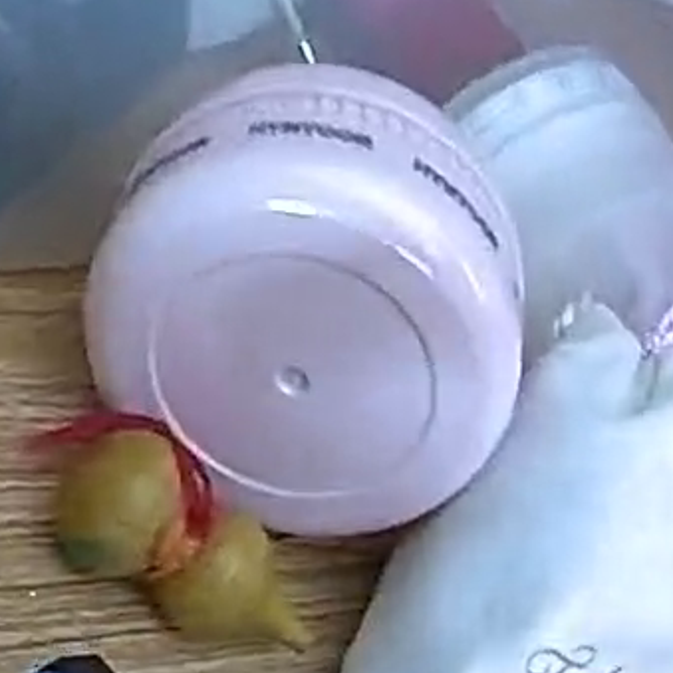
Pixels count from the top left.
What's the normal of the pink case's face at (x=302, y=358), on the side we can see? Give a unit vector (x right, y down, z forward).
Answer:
[-0.14, 0.61, -0.78]
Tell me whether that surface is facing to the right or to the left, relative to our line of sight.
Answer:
Left
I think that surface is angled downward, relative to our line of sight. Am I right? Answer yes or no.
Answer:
Yes
